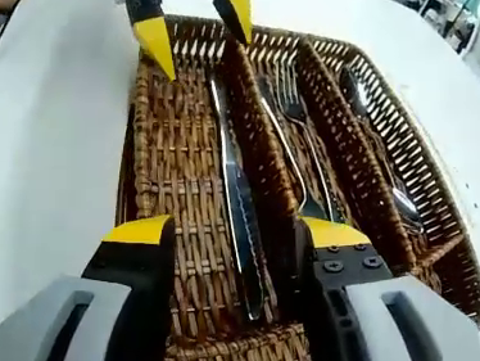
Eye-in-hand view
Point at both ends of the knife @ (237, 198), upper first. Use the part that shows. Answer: (215, 75) and (260, 318)
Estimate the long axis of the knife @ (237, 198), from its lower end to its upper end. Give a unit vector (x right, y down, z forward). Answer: (-0.17, -0.90, 0.40)
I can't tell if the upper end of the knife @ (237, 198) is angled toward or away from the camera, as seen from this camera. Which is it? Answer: Away
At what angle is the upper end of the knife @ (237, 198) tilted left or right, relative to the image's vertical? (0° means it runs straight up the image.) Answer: Left by 10°
